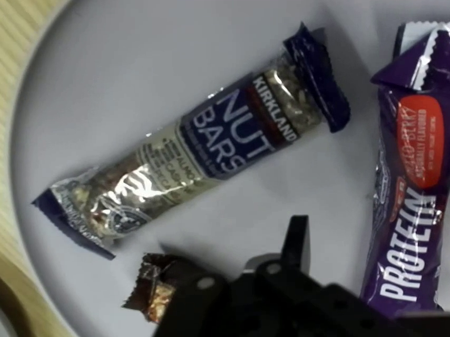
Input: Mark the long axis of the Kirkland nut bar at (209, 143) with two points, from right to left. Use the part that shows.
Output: (337, 69) and (57, 231)
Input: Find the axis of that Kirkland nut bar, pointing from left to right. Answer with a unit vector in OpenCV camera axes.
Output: [0.80, -0.47, -0.37]
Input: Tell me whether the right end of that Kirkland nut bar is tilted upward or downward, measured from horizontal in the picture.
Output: up
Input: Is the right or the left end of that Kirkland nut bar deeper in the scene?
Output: the left end
